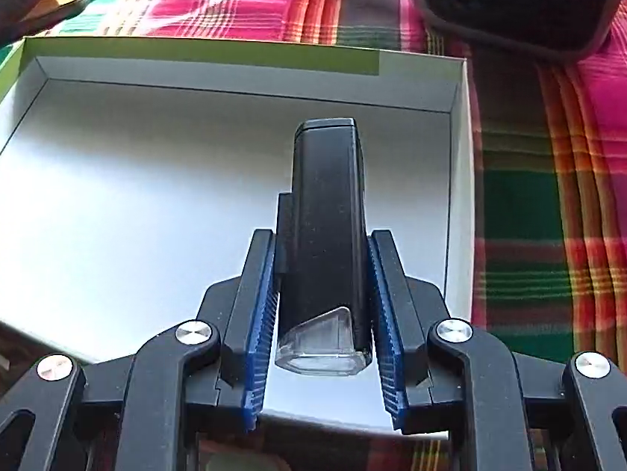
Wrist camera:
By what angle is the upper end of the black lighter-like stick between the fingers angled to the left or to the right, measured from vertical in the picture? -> 0°
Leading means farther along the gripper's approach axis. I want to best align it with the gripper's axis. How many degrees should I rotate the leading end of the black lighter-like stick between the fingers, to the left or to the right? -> turn it 1° to the left
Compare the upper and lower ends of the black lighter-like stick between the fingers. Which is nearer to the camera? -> the lower end
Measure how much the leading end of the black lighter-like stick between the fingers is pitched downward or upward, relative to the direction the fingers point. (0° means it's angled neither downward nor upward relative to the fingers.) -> 35° upward
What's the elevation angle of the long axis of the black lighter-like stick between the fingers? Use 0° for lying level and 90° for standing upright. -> 1°
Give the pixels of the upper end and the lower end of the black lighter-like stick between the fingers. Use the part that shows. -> 323,118 and 322,375
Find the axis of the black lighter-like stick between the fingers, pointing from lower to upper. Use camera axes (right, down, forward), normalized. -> [0.02, -0.89, 0.45]
